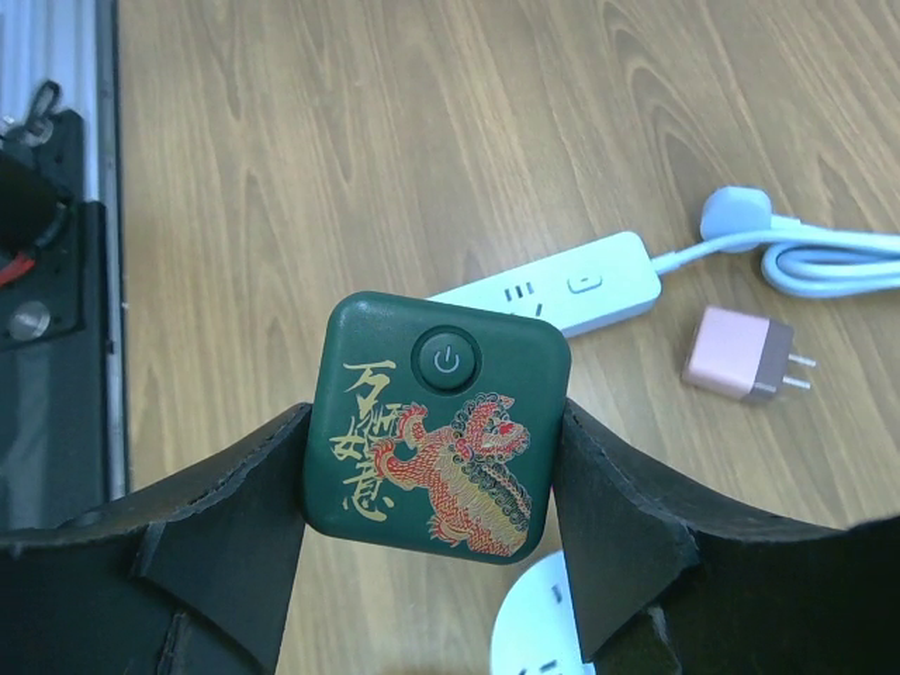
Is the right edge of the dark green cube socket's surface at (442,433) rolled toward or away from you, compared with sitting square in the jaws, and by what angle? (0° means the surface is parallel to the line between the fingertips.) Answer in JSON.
{"direction": "away", "degrees": 2}
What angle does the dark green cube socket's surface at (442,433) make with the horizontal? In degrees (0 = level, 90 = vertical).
19°
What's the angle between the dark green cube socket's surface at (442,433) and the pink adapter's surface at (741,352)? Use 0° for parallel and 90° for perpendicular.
19°
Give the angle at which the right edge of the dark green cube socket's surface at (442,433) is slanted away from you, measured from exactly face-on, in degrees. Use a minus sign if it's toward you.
1
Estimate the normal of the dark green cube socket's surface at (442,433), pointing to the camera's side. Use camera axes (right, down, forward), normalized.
(0.03, -0.06, -1.00)
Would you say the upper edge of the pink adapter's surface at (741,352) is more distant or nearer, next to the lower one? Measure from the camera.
more distant
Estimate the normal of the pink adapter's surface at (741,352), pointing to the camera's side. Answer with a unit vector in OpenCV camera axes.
(-0.21, -0.29, -0.93)
